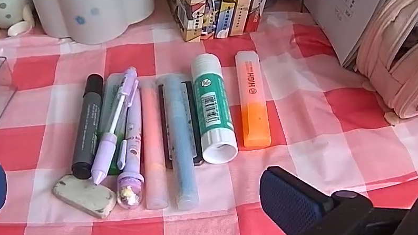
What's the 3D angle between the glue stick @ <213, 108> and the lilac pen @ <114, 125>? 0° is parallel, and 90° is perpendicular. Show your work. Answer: Ends: upper <202, 54>; lower <223, 163>
Axis, lower to upper (right, down, forward): [-0.13, -0.76, 0.64]
Other ends: upper <135, 68>; lower <93, 183>
Other axis, lower to upper: [0.07, -0.67, 0.74]
Result: 14 degrees
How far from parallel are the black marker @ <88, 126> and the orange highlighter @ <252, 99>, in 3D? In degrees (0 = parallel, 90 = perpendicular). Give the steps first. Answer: Ends: upper <97, 74>; lower <80, 179>
Axis, lower to upper (right, down, forward): [-0.12, -0.68, 0.72]
Other ends: upper <246, 50>; lower <257, 148>
Other axis, lower to upper: [-0.01, -0.77, 0.64]
Result: 9 degrees
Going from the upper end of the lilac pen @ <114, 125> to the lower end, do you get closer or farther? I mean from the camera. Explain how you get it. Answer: Ends: lower <93, 183>; upper <135, 68>
Axis, upper to lower (right, down, forward): [-0.07, 0.67, -0.74]
Result: closer
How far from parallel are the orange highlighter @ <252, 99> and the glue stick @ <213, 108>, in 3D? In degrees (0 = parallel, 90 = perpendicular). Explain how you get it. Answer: Ends: upper <246, 50>; lower <257, 148>
Axis, lower to upper (right, down, forward): [-0.01, -0.77, 0.64]
Other ends: upper <202, 54>; lower <223, 163>
Other axis, lower to upper: [-0.13, -0.76, 0.64]
Result: 7 degrees
